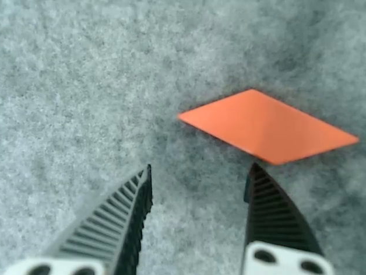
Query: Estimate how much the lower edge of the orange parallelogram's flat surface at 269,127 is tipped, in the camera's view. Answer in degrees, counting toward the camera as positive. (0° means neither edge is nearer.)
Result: -2
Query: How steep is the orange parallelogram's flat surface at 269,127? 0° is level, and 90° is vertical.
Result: 3°
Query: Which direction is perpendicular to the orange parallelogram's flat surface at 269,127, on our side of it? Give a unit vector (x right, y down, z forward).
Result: (-0.12, 0.07, -0.99)
